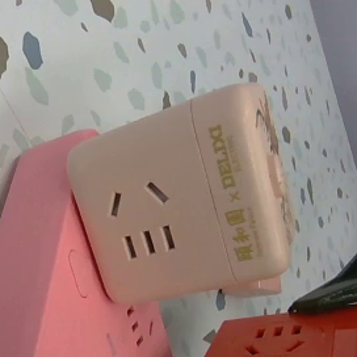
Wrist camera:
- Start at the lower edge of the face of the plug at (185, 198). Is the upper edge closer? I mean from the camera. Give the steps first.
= Normal (right, down, forward): [-0.23, 0.18, -0.96]
Result: yes
